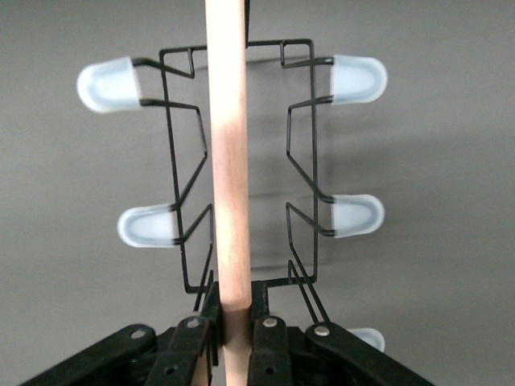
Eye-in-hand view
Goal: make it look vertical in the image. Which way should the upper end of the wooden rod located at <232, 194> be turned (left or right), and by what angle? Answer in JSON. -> {"turn": "right", "degrees": 2}
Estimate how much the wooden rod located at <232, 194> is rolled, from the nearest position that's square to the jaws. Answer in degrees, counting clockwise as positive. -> 0
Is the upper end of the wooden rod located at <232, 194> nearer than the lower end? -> Yes
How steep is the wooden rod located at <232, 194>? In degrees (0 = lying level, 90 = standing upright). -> 1 degree
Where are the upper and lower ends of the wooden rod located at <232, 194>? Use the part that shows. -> <225, 0> and <239, 385>
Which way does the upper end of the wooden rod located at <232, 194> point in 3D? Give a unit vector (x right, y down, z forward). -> [-0.02, -0.97, -0.22]
